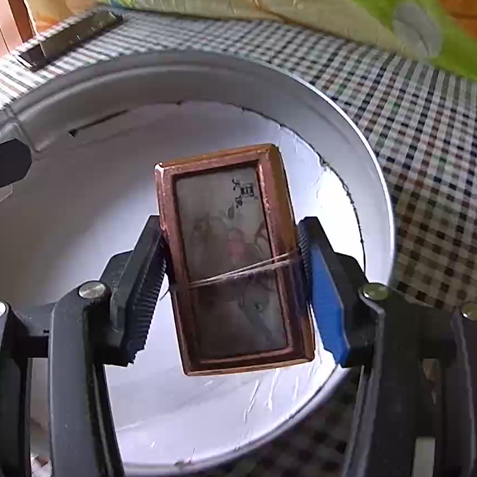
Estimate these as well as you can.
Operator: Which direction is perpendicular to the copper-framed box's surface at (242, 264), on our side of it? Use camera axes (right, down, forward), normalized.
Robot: (-0.10, -0.05, -0.99)
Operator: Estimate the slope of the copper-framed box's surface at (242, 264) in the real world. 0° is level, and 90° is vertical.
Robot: 27 degrees.
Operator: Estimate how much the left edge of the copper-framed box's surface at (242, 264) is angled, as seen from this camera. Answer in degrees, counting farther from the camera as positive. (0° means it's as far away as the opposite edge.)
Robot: 5
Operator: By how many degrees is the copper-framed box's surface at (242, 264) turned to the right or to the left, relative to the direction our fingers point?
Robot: To the left by 9 degrees.
